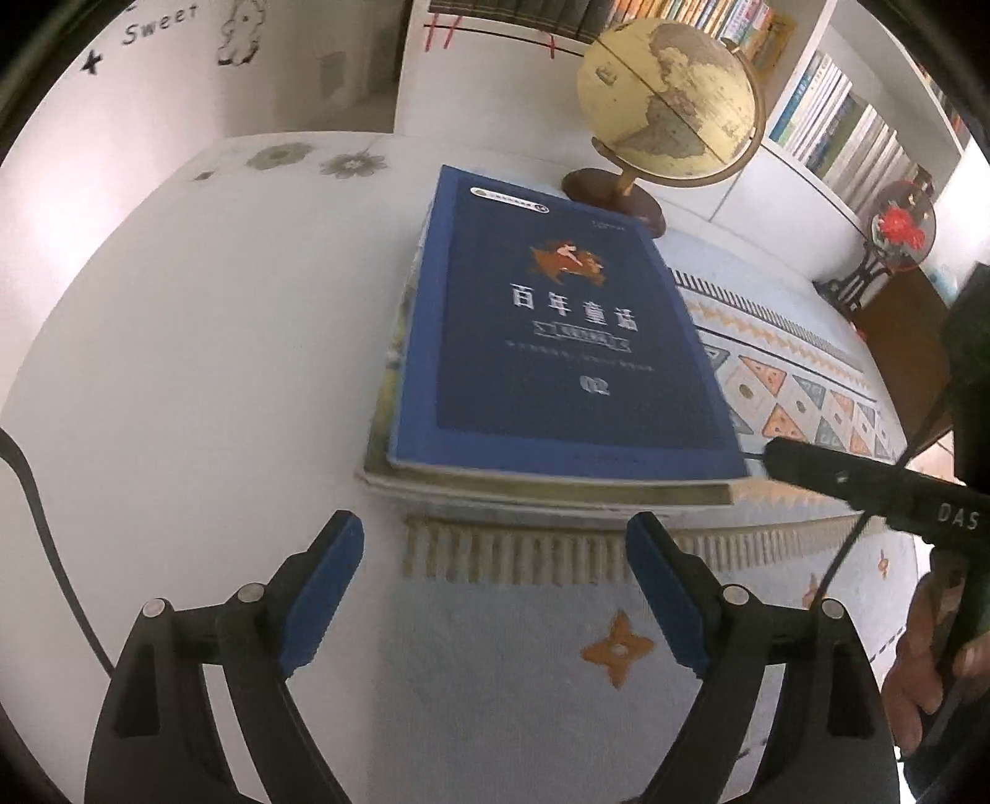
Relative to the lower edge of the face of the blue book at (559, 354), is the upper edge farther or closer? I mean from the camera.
Farther.

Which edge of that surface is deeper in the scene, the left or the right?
Right.

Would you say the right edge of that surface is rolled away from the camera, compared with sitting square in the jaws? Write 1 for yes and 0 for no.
1

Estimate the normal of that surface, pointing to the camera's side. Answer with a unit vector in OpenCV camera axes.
[0.25, -0.51, -0.82]

